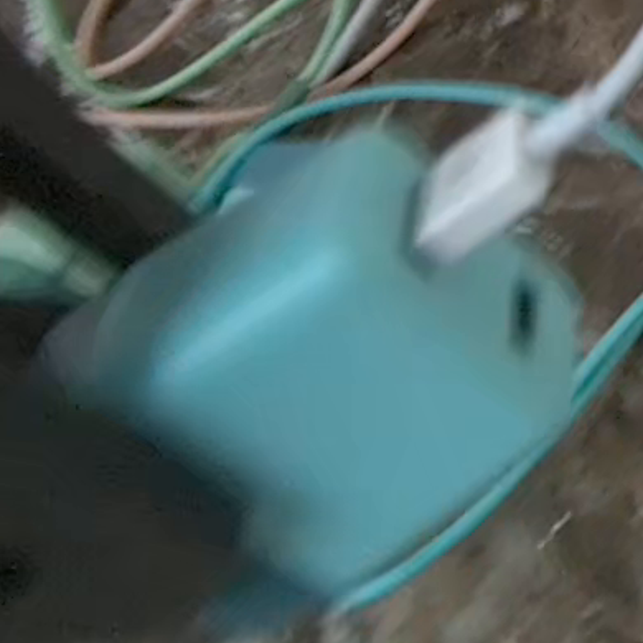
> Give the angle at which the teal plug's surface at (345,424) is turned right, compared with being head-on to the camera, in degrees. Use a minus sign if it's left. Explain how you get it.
Normal (right, down, forward): x=-0.07, y=0.65, z=-0.76
Result: -3
